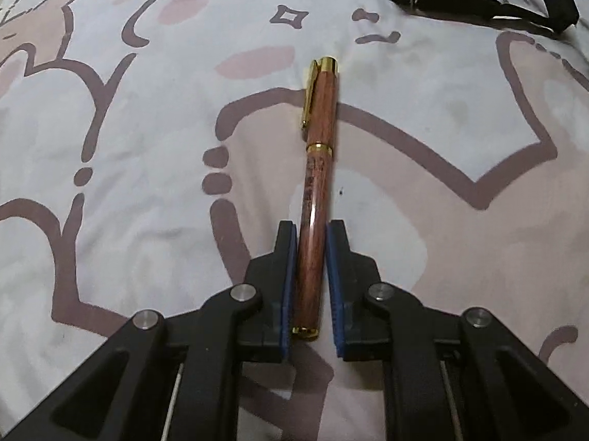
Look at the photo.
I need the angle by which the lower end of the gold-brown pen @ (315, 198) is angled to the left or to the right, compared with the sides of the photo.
Left by 4 degrees.

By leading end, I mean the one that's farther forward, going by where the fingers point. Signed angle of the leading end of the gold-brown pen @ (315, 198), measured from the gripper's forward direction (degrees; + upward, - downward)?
41

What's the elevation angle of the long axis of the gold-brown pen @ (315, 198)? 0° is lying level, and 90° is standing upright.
0 degrees.

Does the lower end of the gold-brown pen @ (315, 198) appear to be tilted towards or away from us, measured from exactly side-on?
Towards.

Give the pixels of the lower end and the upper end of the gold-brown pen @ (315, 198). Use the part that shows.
(305, 339) and (323, 56)

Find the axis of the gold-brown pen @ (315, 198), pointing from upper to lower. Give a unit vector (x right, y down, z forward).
[-0.09, 0.93, -0.36]

